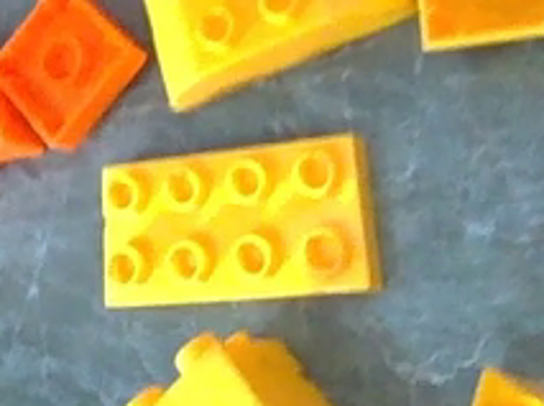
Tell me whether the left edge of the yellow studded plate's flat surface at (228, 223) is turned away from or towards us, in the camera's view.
Away from us

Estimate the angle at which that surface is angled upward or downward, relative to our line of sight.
Upward by 4°

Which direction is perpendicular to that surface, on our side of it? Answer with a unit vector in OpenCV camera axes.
[-0.39, -0.07, -0.92]

